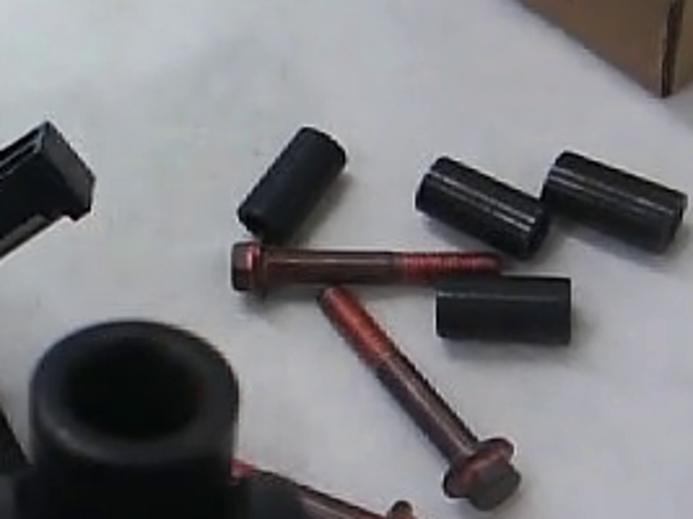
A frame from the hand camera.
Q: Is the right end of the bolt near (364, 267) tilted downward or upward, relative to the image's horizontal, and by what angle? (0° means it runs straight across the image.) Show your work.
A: Ends: right (502, 266); left (232, 269)
Result: up by 1 degree
